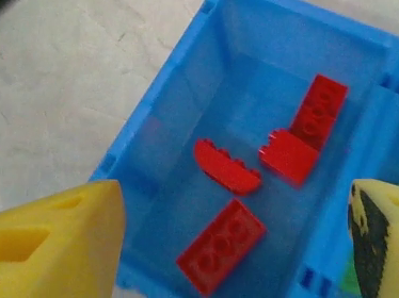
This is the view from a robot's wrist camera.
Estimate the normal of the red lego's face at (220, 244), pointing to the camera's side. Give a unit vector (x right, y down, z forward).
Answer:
[-0.21, -0.26, -0.94]
